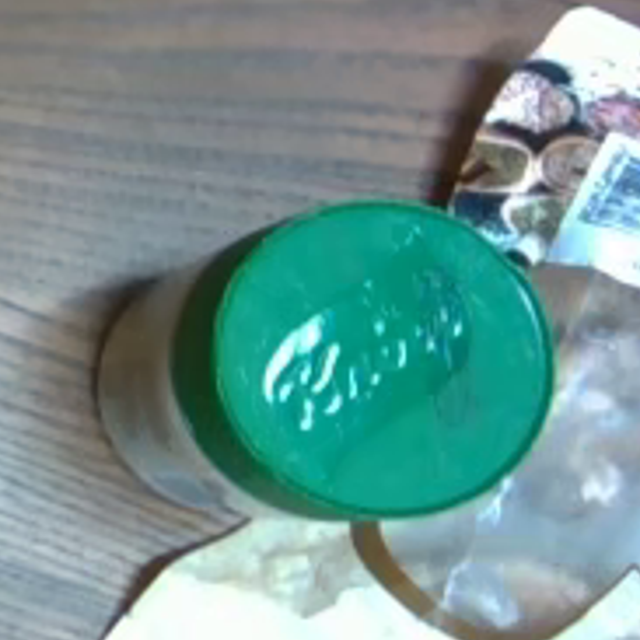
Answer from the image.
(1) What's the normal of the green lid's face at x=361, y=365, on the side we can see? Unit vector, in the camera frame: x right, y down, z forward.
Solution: (0.43, -0.16, -0.89)
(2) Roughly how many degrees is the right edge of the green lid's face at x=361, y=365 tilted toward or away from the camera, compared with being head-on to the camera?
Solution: away from the camera by 27 deg
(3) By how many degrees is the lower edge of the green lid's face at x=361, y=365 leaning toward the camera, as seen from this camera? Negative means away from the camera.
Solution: 8
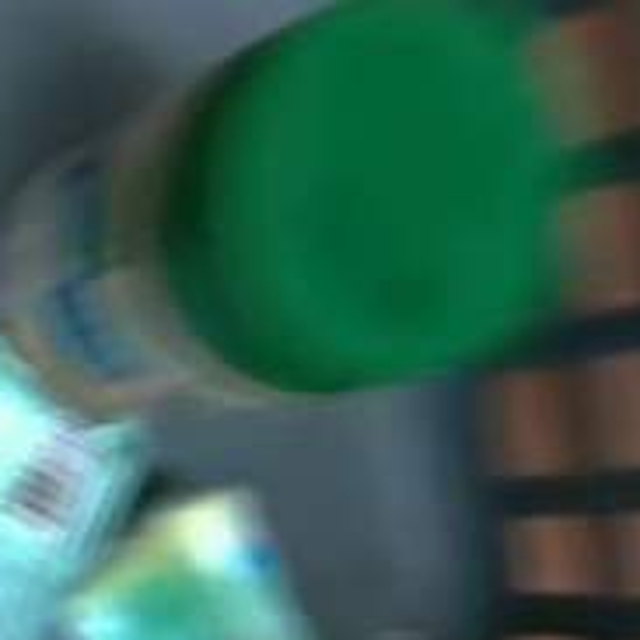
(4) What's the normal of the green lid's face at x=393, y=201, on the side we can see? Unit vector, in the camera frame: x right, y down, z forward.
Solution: (0.64, -0.09, -0.77)
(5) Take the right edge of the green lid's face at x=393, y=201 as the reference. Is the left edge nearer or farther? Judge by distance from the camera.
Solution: nearer
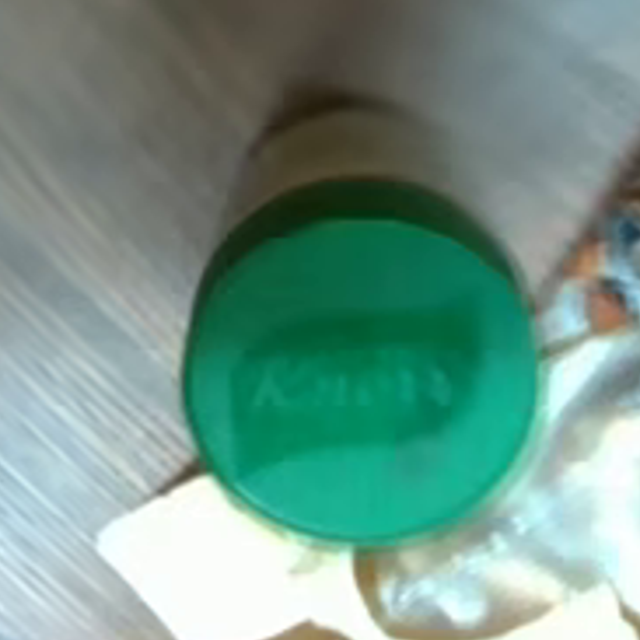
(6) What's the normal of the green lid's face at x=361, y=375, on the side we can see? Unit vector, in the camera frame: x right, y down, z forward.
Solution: (-0.02, 0.36, -0.93)
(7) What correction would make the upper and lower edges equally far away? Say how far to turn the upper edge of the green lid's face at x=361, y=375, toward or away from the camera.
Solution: turn it away from the camera by 24 deg
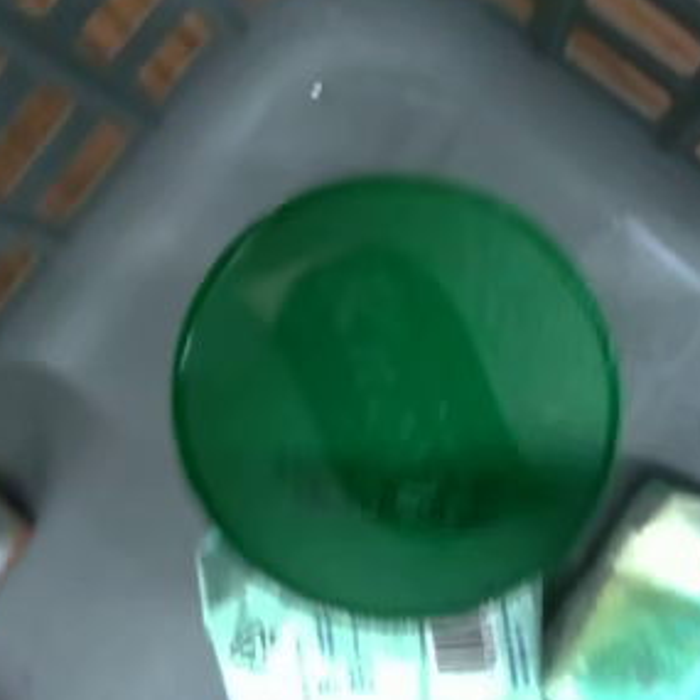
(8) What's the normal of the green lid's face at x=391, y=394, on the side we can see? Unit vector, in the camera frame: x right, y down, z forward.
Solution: (-0.16, 0.07, -0.99)
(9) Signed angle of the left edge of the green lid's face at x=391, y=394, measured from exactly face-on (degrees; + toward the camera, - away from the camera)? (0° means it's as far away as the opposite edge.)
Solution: -6
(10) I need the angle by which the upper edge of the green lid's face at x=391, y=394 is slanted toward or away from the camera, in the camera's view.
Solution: toward the camera by 7 deg
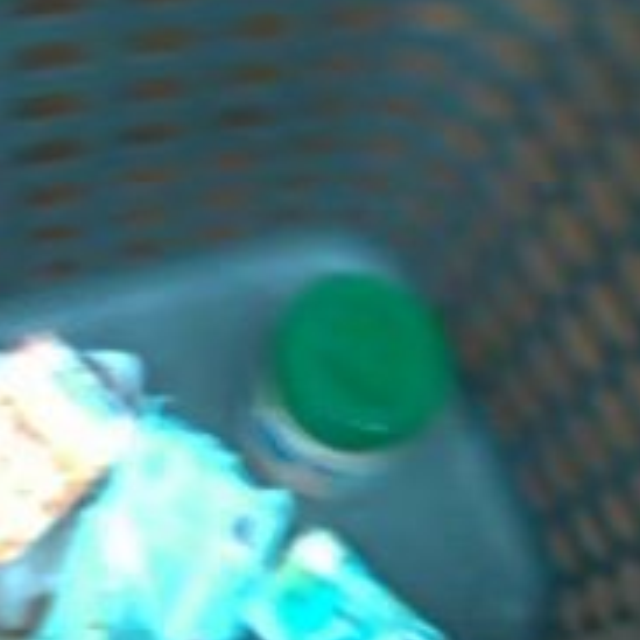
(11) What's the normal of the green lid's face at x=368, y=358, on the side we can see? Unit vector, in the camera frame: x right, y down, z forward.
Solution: (0.24, -0.42, -0.88)
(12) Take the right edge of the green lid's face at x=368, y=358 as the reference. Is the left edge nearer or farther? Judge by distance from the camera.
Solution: nearer
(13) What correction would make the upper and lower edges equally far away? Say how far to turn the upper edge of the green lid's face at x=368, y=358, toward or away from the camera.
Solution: turn it toward the camera by 24 deg
